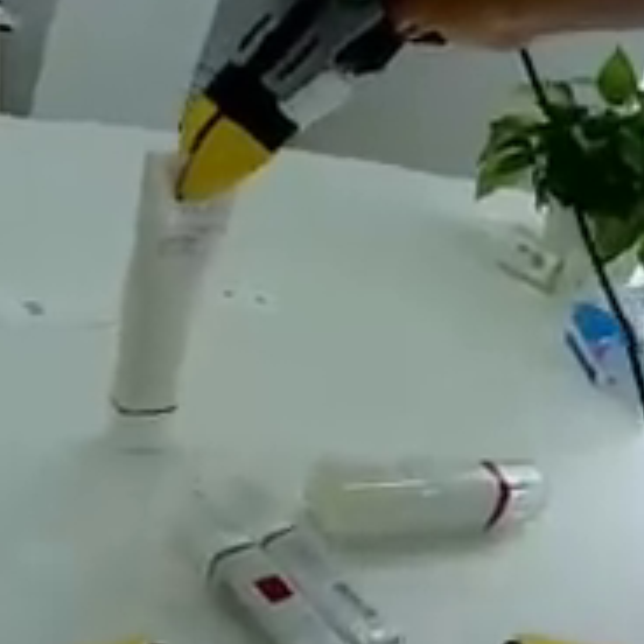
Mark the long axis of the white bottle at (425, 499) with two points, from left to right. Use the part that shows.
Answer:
(306, 502) and (544, 492)
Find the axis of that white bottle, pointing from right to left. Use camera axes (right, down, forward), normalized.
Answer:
x=-0.91, y=-0.08, z=-0.40
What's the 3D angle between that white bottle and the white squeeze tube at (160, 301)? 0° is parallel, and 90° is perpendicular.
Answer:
90 degrees
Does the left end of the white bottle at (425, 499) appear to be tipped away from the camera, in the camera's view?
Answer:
No
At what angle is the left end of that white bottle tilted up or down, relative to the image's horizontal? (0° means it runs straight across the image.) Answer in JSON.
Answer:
{"direction": "down", "degrees": 2}
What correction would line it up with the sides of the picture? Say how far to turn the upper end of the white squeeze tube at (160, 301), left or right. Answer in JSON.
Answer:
{"turn": "left", "degrees": 11}
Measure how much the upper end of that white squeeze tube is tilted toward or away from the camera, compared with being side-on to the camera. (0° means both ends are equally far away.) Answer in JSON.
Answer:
{"direction": "toward", "degrees": 27}
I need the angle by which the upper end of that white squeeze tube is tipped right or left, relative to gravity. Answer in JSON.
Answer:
{"direction": "left", "degrees": 3}
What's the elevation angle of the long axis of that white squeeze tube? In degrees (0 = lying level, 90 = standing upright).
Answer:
87 degrees
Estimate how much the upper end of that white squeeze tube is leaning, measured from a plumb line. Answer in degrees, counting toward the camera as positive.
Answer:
1
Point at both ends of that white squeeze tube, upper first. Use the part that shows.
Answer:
(192, 155) and (133, 447)
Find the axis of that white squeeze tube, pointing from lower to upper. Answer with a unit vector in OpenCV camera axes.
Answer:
x=0.27, y=-0.87, z=-0.42
